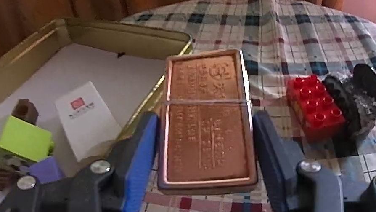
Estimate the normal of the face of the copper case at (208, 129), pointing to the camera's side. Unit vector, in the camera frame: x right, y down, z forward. [-0.18, -0.51, -0.84]
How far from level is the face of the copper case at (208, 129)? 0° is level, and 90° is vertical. 14 degrees.
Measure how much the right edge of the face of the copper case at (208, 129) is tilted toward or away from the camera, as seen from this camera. Toward by 7 degrees.
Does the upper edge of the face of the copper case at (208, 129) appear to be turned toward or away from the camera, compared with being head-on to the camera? Away.
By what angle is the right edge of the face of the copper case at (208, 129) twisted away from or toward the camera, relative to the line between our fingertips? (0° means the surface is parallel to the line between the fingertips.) Toward by 8 degrees.
